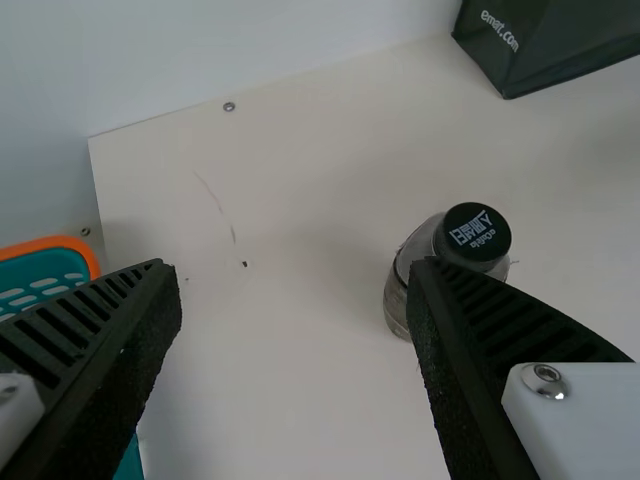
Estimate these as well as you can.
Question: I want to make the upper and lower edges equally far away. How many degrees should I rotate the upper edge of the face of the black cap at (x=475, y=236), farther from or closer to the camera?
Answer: Turn it 27° closer to the camera

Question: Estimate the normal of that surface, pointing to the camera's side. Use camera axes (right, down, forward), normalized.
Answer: x=-0.02, y=-0.43, z=-0.90

